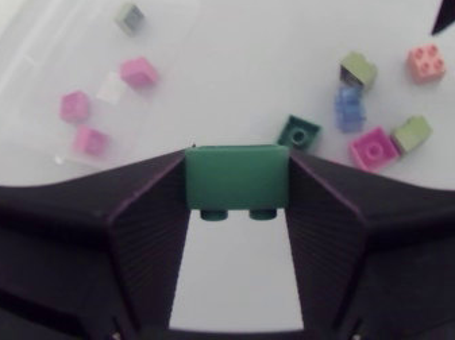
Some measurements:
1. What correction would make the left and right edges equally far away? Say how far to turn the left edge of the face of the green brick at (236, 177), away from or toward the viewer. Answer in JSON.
{"turn": "toward", "degrees": 1}
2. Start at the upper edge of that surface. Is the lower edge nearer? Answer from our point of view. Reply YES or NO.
NO
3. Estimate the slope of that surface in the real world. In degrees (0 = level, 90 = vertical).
26 degrees
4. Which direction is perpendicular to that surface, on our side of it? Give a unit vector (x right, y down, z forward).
x=-0.04, y=0.18, z=-0.98
